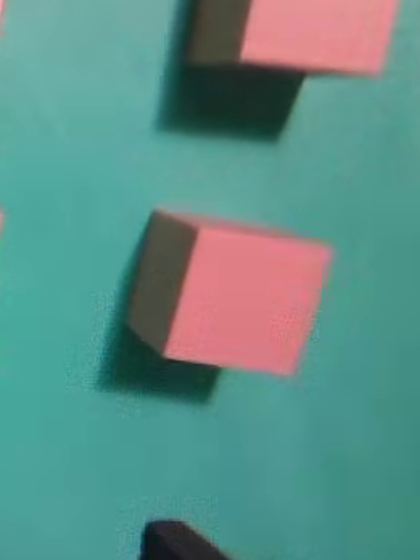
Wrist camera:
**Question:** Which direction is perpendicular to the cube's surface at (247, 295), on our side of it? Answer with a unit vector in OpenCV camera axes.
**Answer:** x=0.28, y=0.32, z=-0.90

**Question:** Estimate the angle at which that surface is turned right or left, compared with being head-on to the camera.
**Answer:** 20 degrees right

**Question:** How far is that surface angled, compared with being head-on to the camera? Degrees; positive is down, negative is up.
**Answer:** 21

